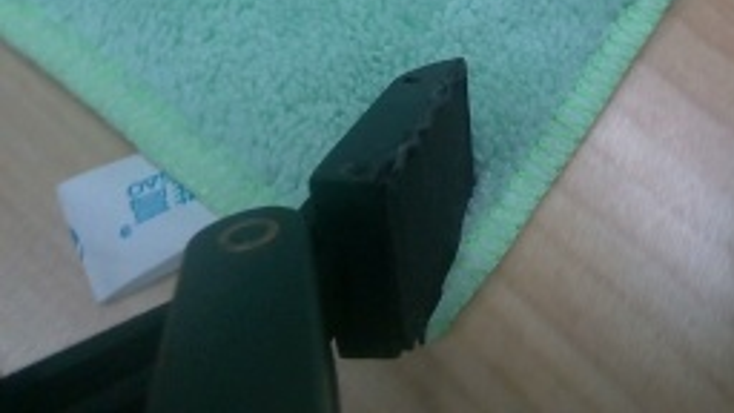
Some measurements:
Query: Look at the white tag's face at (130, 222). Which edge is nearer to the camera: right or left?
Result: right
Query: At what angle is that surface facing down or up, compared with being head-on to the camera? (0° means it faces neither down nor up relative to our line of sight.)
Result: 11 deg up
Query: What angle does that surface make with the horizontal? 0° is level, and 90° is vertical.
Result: 1 deg
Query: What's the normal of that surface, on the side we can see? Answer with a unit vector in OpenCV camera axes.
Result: [-0.28, -0.16, -0.95]
